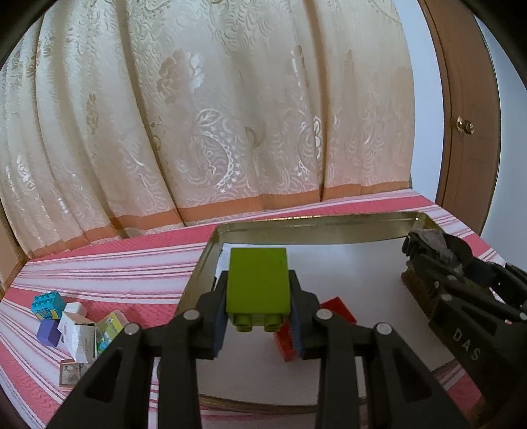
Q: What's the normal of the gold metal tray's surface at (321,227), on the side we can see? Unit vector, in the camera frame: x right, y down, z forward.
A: (-0.07, 0.35, -0.93)
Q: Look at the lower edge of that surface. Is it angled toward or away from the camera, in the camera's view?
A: Away
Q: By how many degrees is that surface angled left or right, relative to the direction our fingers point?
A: Left by 6°
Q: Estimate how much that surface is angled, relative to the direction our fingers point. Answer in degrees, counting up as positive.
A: -9
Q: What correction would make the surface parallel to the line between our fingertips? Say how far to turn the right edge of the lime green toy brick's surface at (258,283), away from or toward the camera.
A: Turn it away from the camera by 3°
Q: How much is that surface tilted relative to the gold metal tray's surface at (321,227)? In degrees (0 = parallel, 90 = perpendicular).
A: 63°
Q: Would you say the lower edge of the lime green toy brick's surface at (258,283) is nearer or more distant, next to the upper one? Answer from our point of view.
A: Nearer
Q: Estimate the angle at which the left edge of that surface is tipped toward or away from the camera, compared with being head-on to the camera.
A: Away by 2°
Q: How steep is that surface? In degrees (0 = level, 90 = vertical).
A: 22°
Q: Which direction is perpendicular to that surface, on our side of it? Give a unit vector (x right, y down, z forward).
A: (-0.01, -0.68, -0.74)
